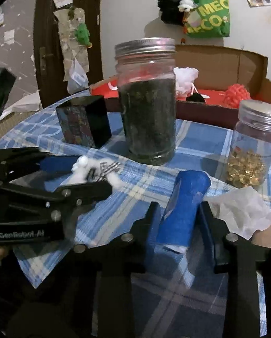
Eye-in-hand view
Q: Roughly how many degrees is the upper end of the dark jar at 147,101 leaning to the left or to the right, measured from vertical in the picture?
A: 5 deg left
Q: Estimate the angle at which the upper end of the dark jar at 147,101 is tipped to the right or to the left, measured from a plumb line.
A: 1 deg left
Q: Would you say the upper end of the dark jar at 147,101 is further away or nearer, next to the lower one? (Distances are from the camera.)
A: nearer
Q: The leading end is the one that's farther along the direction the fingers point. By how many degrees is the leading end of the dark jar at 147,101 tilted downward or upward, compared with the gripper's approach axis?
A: 65 deg down
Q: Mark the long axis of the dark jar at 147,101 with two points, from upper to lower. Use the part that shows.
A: 143,38 and 154,165
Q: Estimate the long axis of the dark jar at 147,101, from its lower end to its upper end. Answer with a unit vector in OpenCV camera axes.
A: [-0.17, -0.76, -0.63]
